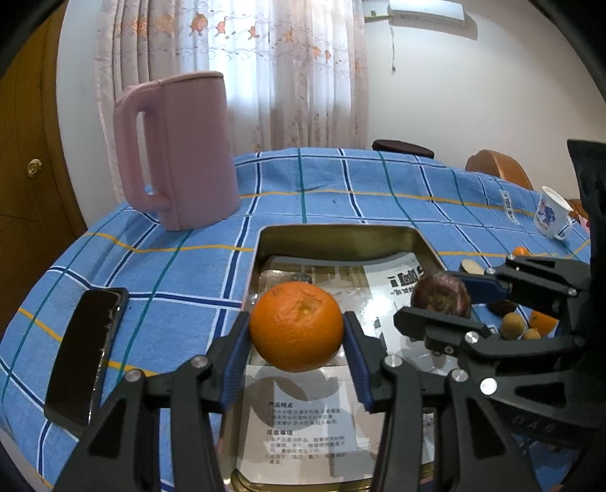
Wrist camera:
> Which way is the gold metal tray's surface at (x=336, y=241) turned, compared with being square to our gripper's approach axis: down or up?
Down.
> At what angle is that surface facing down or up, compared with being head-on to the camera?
36 degrees down.
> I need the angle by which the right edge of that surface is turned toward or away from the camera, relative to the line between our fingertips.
2 degrees toward.
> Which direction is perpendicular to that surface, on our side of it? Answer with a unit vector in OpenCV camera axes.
[-0.01, 0.60, -0.80]
